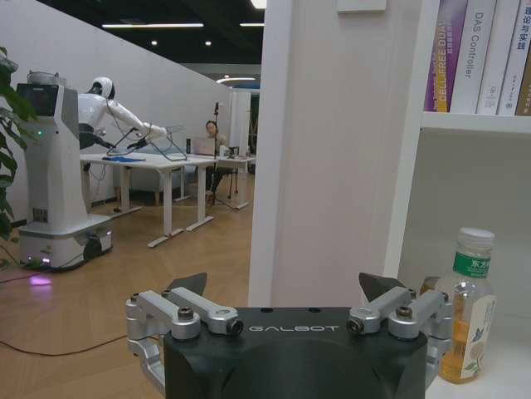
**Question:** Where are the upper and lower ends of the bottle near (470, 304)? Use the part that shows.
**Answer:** (474, 228) and (467, 387)

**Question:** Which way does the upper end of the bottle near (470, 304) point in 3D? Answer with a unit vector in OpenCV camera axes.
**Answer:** (0.01, -1.00, -0.03)

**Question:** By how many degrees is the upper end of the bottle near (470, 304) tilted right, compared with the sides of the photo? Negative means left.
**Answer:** 3

